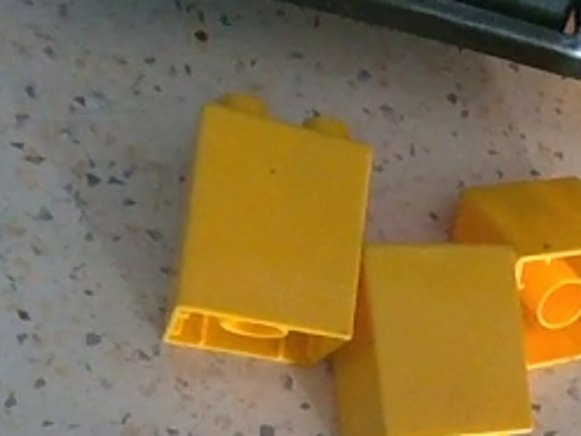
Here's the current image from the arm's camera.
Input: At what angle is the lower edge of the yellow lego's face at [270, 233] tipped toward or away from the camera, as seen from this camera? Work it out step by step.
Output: Normal (right, down, forward): x=0.19, y=-0.31, z=-0.93
Result: toward by 17 degrees
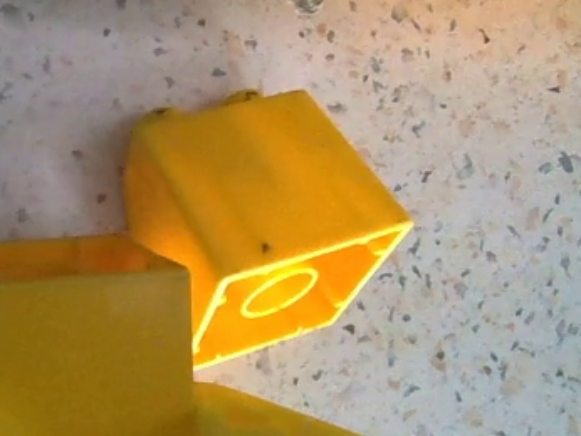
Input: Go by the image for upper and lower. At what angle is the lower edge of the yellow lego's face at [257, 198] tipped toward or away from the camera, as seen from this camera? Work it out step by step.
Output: Normal (right, down, forward): x=0.30, y=-0.58, z=-0.75
Result: toward by 39 degrees
